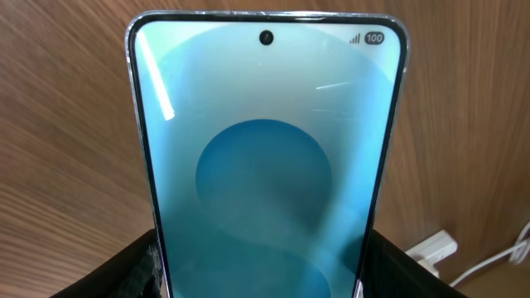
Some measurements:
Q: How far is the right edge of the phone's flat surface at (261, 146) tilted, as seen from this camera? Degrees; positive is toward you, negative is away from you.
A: 3
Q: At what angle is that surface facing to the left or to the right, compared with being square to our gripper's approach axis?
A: 2 deg left
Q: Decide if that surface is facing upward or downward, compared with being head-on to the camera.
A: down
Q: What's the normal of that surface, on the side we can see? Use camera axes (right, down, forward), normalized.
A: [-0.03, 0.35, -0.94]
